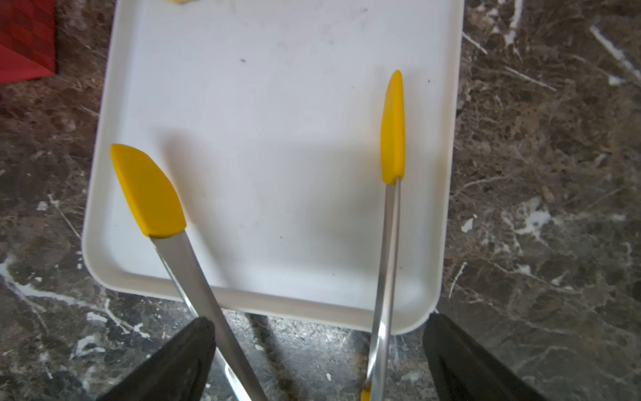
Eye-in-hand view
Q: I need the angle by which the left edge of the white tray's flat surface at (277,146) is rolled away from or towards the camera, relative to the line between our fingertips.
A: 4 degrees away.
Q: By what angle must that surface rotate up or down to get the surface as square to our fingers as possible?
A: Turn it 29 degrees down.
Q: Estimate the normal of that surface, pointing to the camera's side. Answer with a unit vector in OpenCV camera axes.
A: [-0.07, -0.04, -1.00]
